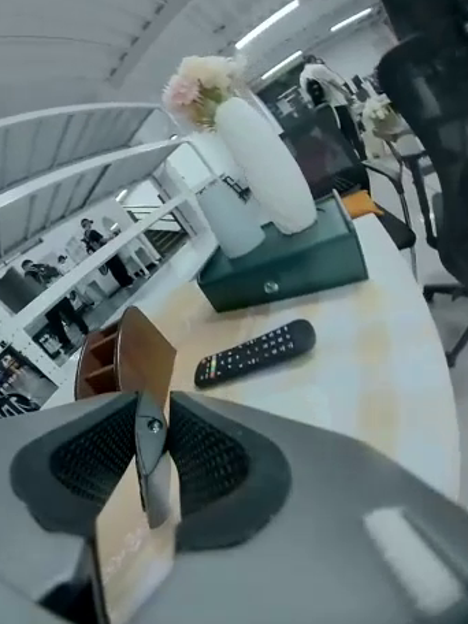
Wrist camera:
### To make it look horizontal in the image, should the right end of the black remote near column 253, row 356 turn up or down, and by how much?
turn it down by 21 degrees

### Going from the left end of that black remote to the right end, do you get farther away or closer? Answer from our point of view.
closer

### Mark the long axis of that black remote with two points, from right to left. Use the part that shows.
column 314, row 330 and column 192, row 377

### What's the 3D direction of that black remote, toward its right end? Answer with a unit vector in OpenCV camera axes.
[0.85, -0.44, -0.30]

